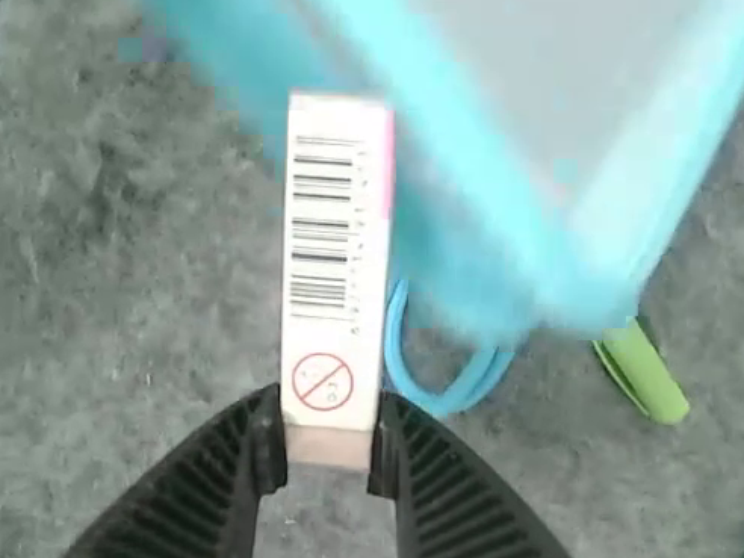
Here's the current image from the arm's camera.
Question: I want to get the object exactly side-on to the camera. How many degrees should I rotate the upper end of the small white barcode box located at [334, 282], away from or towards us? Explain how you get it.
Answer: Ends: upper [340, 94]; lower [329, 467]
Axis, lower to upper (right, down, forward): [0.04, -0.98, -0.18]
Result: Turn it away from us by 12 degrees

